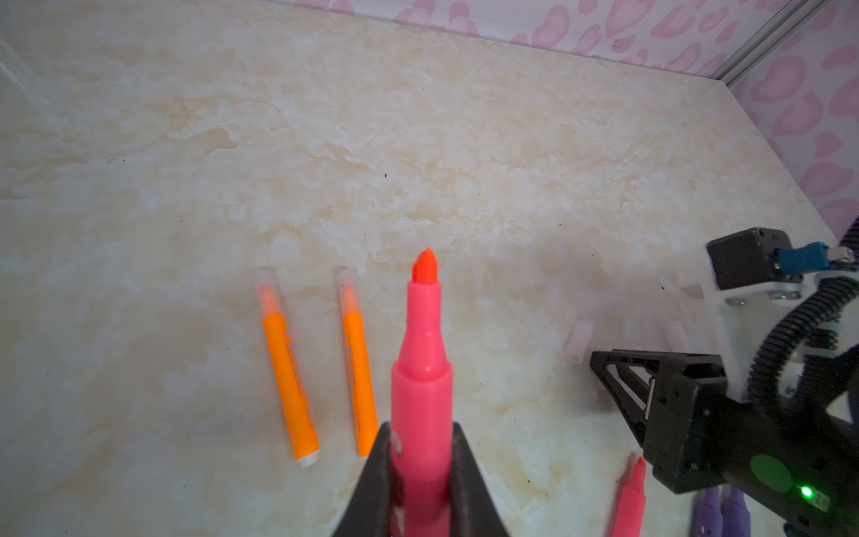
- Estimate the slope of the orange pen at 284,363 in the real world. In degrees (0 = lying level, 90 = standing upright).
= 1 degree
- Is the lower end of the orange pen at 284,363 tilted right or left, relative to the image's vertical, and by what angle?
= 13 degrees right
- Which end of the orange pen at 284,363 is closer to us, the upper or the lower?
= The lower end
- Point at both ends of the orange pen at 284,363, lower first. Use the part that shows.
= 309,465 and 262,268
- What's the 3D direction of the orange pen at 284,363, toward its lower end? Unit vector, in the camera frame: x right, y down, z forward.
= [0.40, 0.86, -0.32]
